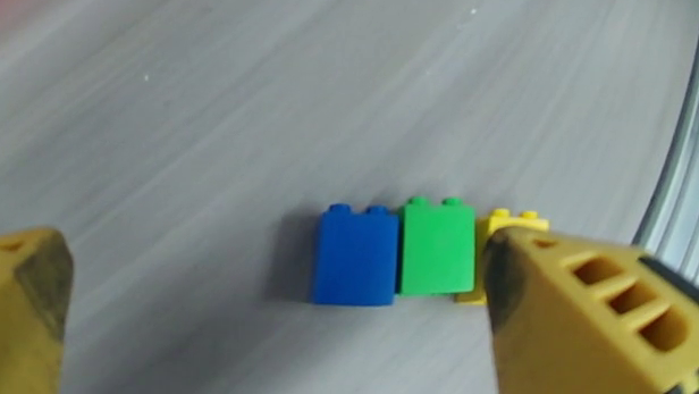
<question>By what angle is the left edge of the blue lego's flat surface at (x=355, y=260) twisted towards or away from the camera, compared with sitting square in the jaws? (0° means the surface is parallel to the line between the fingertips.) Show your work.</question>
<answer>Normal (right, down, forward): x=0.14, y=-0.21, z=-0.97
Line between the fingertips: x=0.98, y=-0.03, z=0.18
Result: away by 2°</answer>
